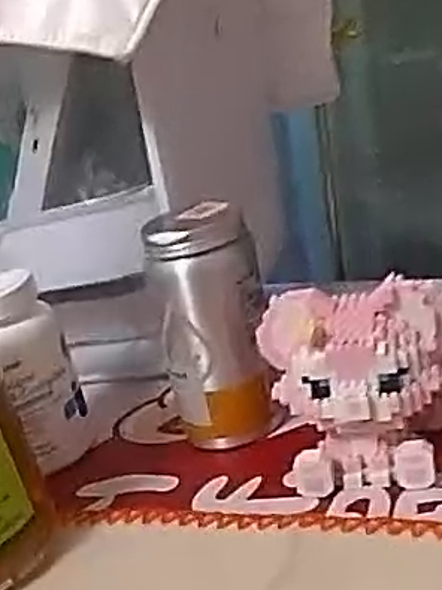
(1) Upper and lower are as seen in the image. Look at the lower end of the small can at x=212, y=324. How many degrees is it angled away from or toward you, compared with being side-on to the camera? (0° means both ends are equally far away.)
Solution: 19° away
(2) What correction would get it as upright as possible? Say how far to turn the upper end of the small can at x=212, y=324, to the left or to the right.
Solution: turn it 5° left
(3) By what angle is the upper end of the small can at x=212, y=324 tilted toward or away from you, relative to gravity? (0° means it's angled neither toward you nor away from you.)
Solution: 4° away
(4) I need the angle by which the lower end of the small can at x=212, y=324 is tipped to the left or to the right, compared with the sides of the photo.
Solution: 7° right
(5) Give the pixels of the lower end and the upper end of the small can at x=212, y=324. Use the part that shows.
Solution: x=229, y=447 and x=199, y=202
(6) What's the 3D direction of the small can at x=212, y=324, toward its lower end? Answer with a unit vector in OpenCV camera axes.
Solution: [0.13, 0.95, 0.29]
